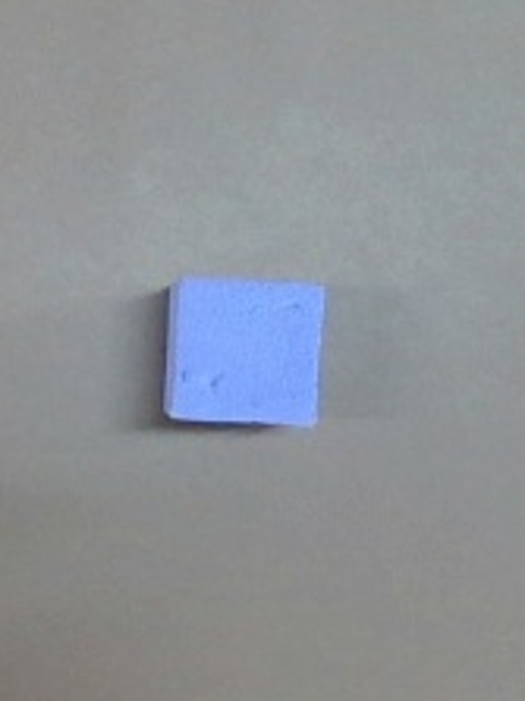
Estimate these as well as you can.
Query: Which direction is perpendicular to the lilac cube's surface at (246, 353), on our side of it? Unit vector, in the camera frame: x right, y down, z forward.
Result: x=0.14, y=-0.01, z=-0.99
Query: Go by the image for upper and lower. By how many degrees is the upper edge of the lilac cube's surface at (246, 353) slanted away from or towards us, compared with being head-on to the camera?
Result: 0°.
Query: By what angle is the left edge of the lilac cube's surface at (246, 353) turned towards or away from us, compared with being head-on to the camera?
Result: Towards by 8°.
